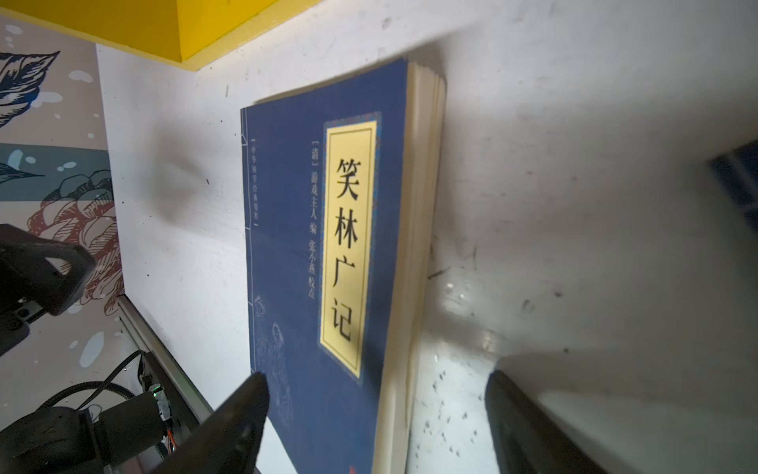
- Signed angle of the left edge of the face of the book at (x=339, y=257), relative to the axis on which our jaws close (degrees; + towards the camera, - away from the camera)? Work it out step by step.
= Normal (right, down, forward): [-0.67, 0.09, -0.73]
Line between the fingertips: [1.00, 0.00, 0.01]
Result: -43
